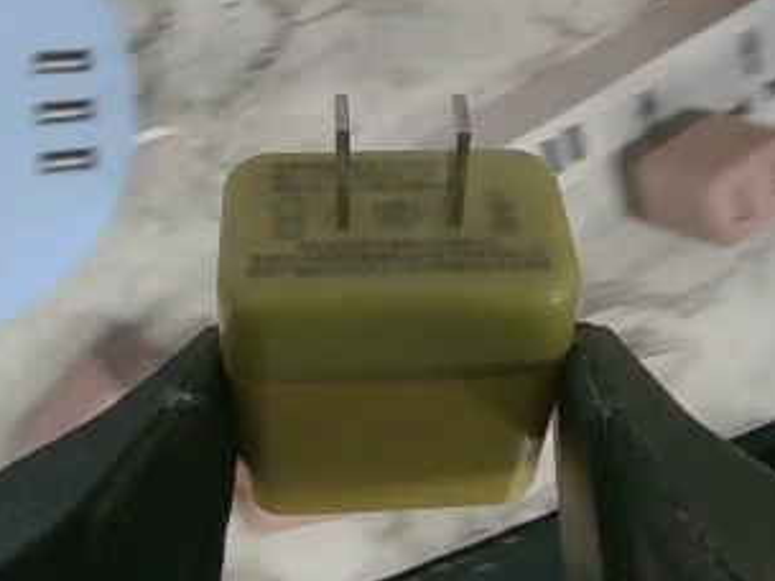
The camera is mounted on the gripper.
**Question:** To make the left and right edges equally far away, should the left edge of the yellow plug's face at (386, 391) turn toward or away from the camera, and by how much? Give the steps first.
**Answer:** Normal (right, down, forward): [0.08, 0.71, -0.70]
Result: turn it away from the camera by 7°

